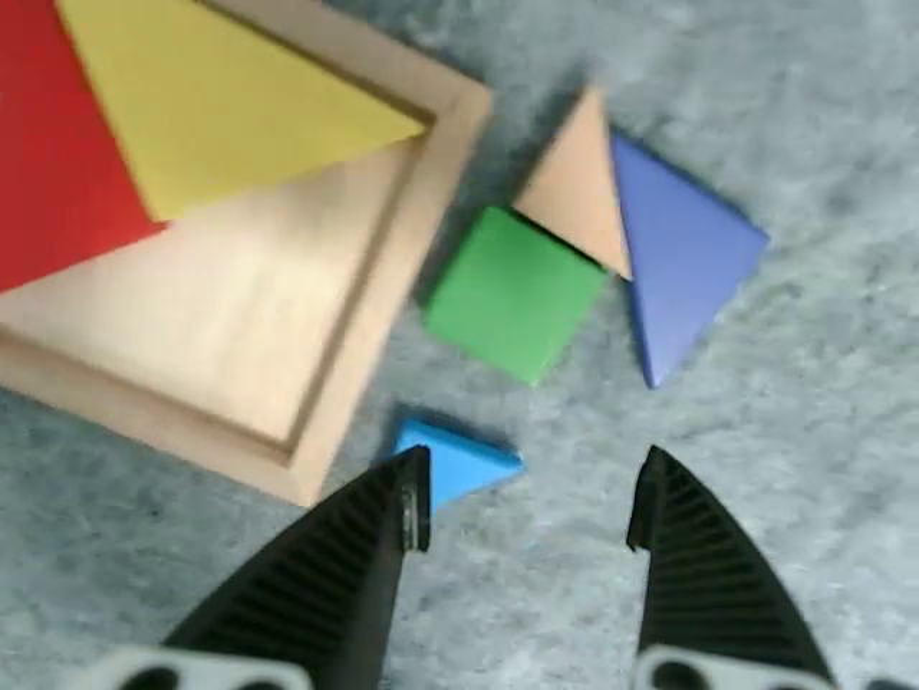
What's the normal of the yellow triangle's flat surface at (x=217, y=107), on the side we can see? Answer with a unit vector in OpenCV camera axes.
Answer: x=-0.04, y=0.27, z=-0.96
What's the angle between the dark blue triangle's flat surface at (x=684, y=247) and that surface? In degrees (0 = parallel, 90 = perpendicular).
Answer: 4°
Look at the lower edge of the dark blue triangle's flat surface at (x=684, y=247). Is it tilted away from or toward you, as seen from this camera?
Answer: away
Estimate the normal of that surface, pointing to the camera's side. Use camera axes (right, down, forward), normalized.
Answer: x=-0.01, y=0.32, z=-0.95
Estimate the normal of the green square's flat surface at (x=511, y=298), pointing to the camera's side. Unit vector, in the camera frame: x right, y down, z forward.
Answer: x=-0.05, y=0.30, z=-0.95
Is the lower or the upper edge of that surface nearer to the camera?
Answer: upper
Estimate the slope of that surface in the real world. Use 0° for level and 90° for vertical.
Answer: 1°
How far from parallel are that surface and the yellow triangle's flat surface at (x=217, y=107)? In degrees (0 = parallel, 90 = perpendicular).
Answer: 2°
